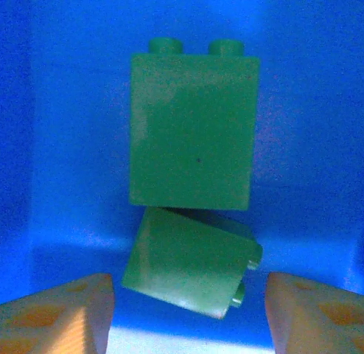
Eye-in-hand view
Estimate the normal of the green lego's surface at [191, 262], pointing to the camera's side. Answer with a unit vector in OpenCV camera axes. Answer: (-0.08, 0.09, -0.99)
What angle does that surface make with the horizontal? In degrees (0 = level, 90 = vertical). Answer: 5 degrees
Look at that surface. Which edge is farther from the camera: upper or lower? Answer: The lower edge
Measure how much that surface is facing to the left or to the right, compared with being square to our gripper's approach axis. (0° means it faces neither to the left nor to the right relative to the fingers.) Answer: 4 degrees to the left
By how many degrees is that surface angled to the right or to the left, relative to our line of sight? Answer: 3 degrees to the left
